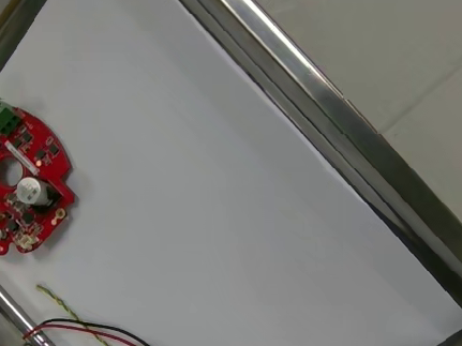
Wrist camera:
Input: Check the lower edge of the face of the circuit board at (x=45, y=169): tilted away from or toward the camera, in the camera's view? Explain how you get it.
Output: Normal (right, down, forward): [-0.12, -0.22, -0.97]
Result: toward
